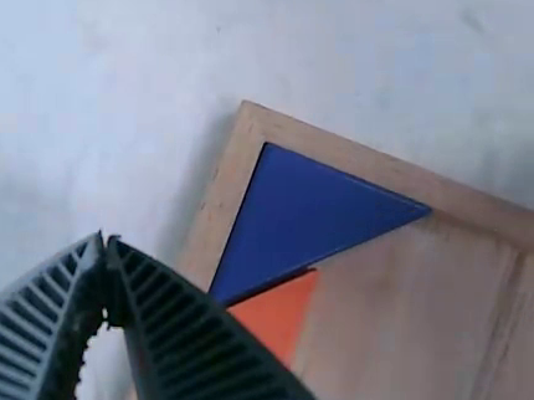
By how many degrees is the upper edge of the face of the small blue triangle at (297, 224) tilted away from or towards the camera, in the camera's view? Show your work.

Normal (right, down, forward): (0.16, -0.12, -0.98)
Result: 5° away

